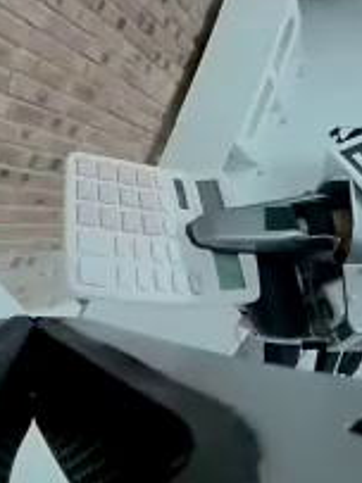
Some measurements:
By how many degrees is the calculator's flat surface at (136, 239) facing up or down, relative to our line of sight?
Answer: 26° up
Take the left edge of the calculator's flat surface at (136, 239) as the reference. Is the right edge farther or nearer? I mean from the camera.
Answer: Farther
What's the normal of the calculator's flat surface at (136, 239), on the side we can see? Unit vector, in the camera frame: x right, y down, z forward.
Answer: x=0.48, y=-0.41, z=-0.78
